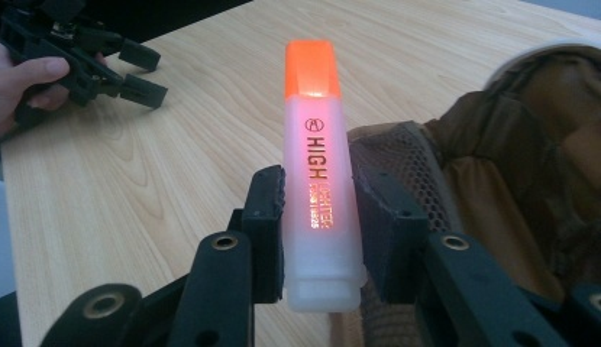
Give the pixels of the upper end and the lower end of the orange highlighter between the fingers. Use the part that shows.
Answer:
308,39 and 325,312
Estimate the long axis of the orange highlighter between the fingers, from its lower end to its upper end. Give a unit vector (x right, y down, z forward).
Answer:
(-0.03, -0.87, 0.49)
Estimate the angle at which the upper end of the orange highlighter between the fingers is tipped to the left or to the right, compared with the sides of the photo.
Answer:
Left by 4°
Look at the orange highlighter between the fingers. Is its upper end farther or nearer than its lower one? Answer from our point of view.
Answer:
Farther
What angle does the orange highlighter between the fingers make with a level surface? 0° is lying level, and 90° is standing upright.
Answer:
12°
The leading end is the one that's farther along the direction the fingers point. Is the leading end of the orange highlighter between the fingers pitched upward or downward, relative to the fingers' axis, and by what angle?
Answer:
Up by 43°
